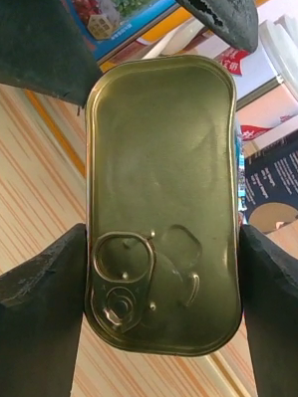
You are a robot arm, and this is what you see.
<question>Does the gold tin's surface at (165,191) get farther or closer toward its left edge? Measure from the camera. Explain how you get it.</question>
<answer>Normal (right, down, forward): x=-0.26, y=-0.16, z=-0.95
Result: Farther</answer>
